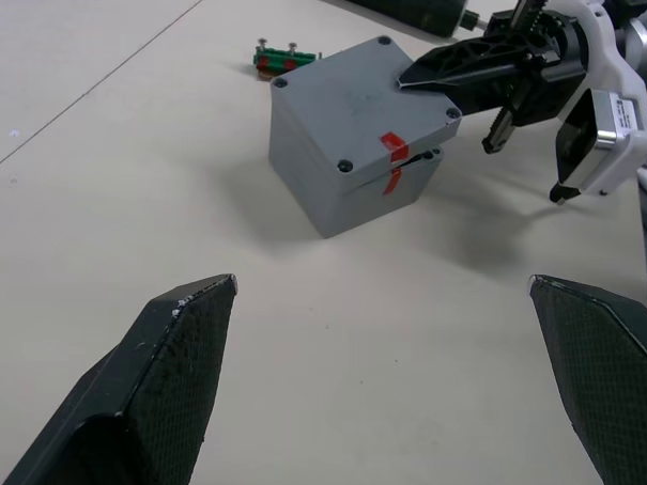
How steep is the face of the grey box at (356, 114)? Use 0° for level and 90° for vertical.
10 degrees

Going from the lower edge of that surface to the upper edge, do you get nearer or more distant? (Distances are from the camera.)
More distant

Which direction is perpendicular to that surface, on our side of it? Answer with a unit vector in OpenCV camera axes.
x=0.05, y=-0.46, z=-0.89

